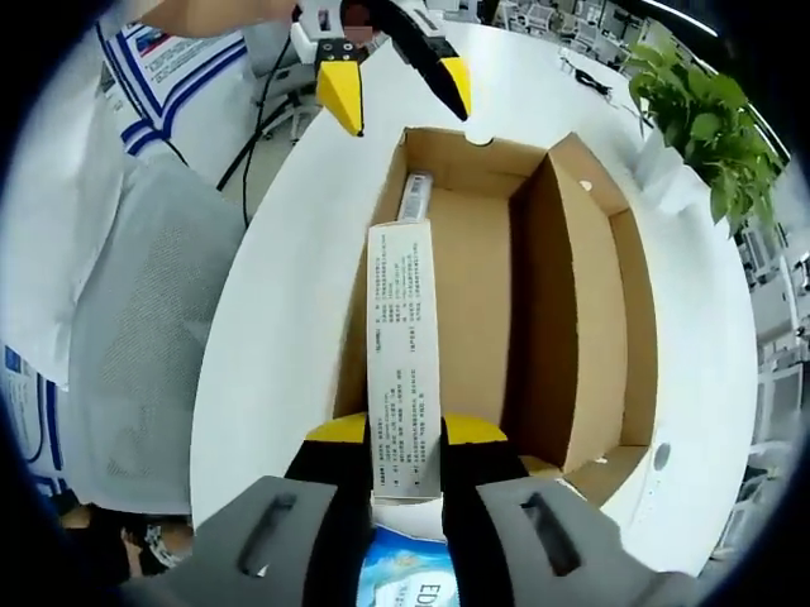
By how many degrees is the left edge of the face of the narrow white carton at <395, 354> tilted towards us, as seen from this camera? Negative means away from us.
-6
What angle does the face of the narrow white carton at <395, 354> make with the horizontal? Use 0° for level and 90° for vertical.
4°.
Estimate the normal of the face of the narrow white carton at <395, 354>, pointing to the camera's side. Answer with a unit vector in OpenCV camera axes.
x=-0.06, y=-0.26, z=-0.96
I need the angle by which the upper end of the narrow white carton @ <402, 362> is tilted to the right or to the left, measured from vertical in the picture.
Left by 2°.
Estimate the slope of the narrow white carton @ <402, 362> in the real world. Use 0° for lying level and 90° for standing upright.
4°.
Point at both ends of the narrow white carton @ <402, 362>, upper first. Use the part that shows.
<397, 222> and <409, 500>
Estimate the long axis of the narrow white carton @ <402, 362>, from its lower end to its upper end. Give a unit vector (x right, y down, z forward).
x=-0.04, y=-0.97, z=0.26
